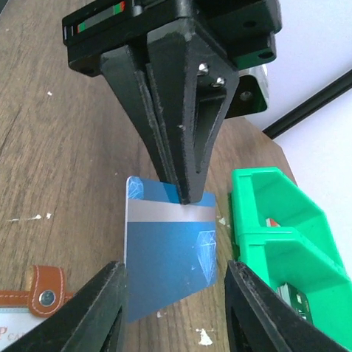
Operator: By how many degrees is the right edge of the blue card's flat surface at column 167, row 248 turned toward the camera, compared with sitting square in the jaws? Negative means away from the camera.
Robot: -59
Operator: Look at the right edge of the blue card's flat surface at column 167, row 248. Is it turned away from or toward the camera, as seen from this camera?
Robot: away
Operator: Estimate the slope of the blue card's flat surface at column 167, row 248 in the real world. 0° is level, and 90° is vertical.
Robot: 27°
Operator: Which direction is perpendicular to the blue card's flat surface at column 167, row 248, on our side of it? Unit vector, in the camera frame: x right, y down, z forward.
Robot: (0.85, -0.06, -0.52)
